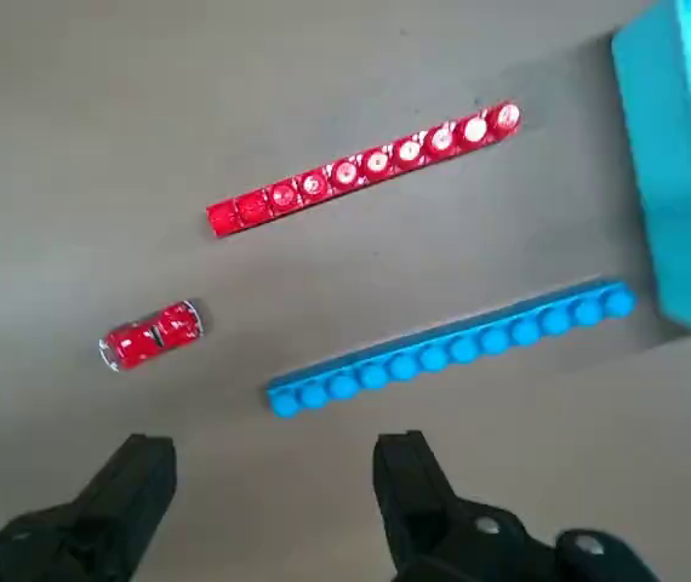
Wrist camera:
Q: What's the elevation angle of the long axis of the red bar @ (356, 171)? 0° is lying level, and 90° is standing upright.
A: 0°
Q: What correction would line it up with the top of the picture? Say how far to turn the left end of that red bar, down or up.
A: turn it 20° up
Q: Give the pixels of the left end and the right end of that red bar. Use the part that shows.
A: (210, 224) and (520, 112)
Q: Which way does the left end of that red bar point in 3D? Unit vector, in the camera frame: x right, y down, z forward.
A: x=-0.95, y=0.33, z=-0.01
